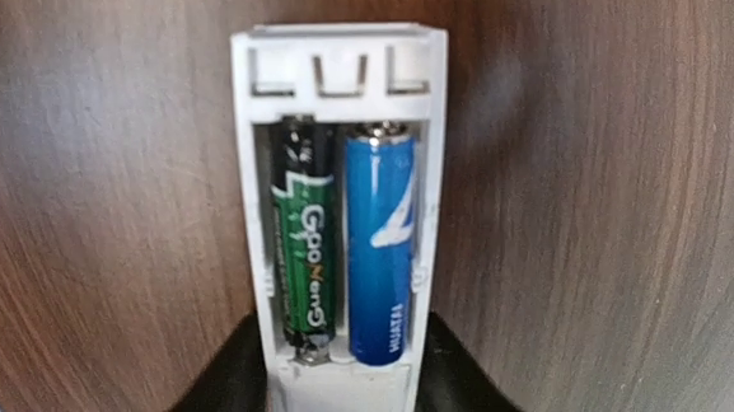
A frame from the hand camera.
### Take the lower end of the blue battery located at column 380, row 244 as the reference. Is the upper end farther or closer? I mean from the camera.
closer

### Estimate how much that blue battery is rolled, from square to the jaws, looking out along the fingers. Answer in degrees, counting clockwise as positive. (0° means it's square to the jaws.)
0

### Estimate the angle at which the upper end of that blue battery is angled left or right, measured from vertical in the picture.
1° right

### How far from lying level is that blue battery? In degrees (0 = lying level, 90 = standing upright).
2°

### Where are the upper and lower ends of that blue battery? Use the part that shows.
column 381, row 122 and column 377, row 365

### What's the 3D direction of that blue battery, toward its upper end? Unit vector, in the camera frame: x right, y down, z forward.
x=-0.01, y=-0.91, z=-0.42

